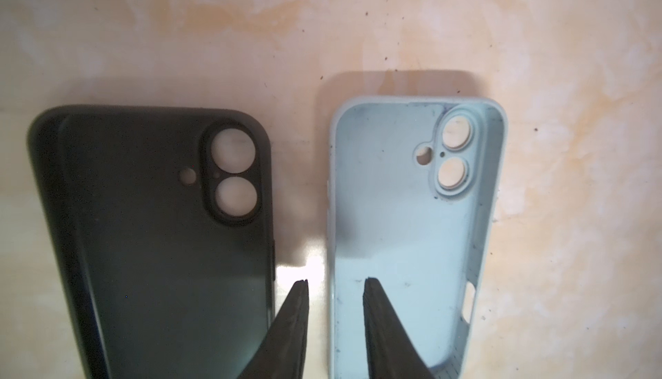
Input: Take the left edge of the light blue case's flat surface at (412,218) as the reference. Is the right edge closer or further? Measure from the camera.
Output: Further.
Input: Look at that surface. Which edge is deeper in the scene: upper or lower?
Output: The lower edge.
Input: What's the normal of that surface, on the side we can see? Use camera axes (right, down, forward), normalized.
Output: [0.15, 0.33, -0.93]
